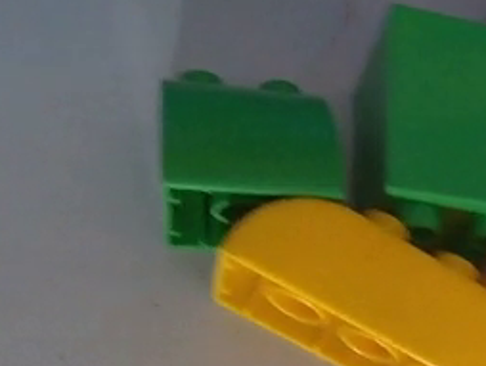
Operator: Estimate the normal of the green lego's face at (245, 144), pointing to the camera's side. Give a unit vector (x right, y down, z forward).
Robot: [0.09, -0.63, -0.77]
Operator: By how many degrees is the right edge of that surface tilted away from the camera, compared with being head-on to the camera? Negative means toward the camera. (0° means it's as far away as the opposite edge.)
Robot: 7
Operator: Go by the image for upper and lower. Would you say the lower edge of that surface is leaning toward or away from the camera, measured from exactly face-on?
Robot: toward the camera
